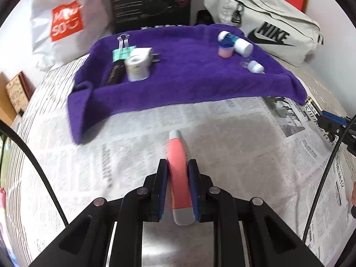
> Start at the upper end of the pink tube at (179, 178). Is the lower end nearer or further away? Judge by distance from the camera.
nearer
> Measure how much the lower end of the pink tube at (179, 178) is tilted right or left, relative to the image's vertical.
right by 6 degrees
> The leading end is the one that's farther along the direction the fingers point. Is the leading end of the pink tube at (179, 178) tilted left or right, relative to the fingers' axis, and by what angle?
left by 6 degrees
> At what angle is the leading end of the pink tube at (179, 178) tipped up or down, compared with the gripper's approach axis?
up by 36 degrees
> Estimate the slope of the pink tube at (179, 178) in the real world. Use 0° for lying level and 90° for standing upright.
5 degrees
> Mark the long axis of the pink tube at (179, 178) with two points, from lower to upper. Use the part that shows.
(184, 225) and (174, 130)
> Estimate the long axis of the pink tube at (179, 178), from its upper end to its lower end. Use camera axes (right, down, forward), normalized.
(0.09, 0.80, -0.59)
